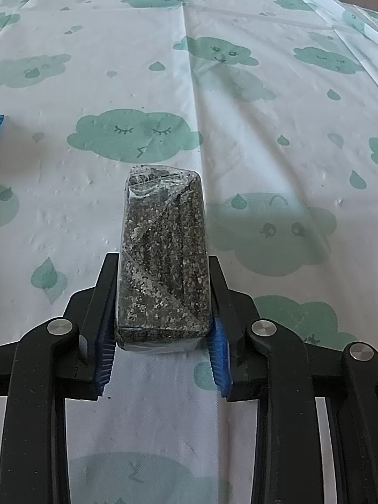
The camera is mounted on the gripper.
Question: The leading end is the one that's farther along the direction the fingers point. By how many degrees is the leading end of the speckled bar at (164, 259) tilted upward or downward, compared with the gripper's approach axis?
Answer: up by 36°

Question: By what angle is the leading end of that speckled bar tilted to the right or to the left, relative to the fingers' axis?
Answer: right by 4°

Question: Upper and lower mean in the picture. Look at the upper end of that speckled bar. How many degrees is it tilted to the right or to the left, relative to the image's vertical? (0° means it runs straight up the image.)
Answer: right by 3°

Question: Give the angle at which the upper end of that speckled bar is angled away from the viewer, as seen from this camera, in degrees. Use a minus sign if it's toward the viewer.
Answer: 28

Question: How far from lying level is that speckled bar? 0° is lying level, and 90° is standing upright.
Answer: 0°

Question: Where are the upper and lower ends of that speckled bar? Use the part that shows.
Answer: (169, 166) and (159, 351)

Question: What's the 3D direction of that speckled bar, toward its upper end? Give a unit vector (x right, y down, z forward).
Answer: [0.00, -0.89, 0.45]

